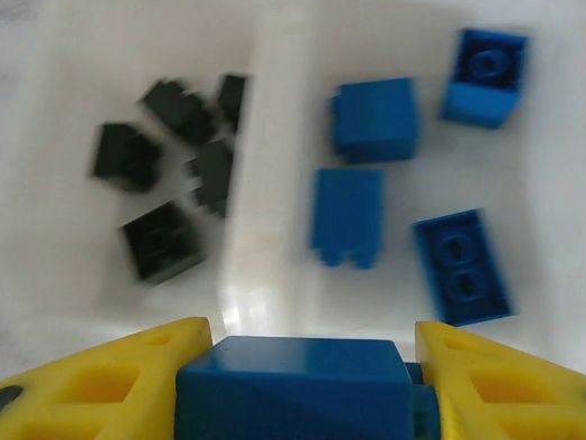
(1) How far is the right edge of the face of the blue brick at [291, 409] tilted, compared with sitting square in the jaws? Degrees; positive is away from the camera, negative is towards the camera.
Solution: -4
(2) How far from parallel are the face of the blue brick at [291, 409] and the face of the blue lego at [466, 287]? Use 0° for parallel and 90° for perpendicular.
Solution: 15°
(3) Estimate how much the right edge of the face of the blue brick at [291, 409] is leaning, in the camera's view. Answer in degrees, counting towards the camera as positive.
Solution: 7
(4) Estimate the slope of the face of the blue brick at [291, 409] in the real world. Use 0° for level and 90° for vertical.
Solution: 15°
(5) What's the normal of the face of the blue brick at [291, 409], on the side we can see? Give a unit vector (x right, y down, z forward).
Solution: x=-0.11, y=0.02, z=-0.99
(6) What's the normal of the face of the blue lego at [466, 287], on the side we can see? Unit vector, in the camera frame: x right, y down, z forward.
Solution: x=-0.26, y=-0.19, z=-0.95
